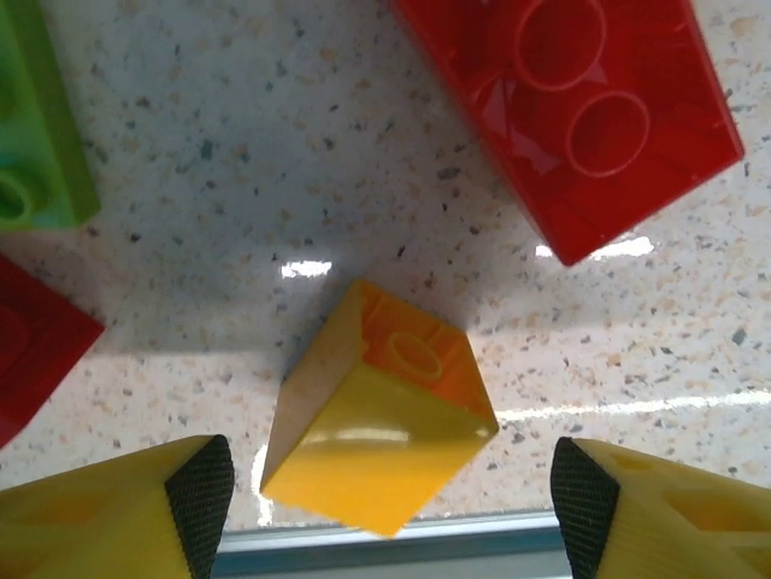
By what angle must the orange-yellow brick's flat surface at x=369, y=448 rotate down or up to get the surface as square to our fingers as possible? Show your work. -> Normal (right, down, forward): (0.06, 0.47, -0.88)
Fingers: (0.02, -0.46, 0.89)
Result: Turn it up by 1 degree.
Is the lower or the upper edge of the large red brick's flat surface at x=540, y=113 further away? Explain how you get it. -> Normal (right, down, forward): (0.06, 0.48, -0.88)
Result: The lower edge.
